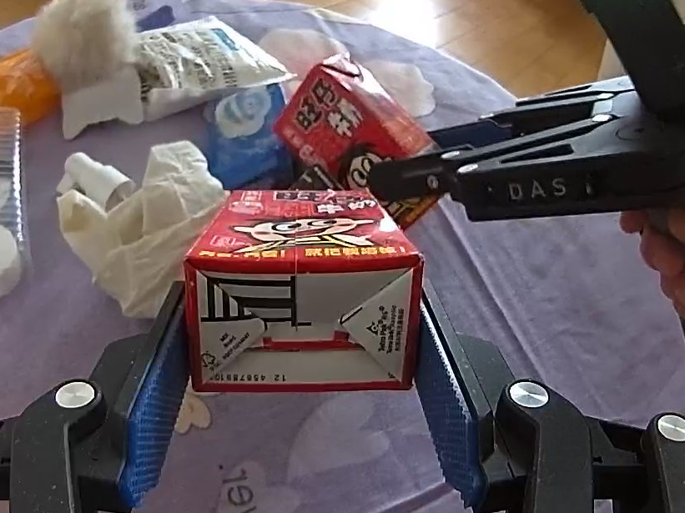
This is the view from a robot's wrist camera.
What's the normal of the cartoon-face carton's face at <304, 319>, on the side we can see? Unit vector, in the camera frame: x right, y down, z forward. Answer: (0.12, 0.27, -0.96)
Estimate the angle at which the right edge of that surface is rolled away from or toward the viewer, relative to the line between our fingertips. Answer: away by 1°
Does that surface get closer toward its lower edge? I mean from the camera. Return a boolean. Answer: false
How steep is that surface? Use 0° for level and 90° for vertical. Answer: 50°
